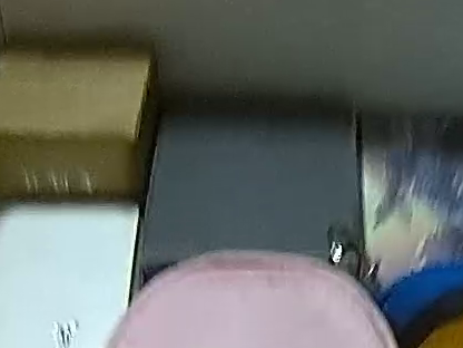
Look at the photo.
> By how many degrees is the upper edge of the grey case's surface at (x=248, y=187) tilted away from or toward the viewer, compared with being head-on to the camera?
42° away
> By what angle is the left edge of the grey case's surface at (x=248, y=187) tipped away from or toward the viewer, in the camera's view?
2° away
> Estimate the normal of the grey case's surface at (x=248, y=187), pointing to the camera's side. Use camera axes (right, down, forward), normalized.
x=-0.05, y=-0.67, z=-0.74
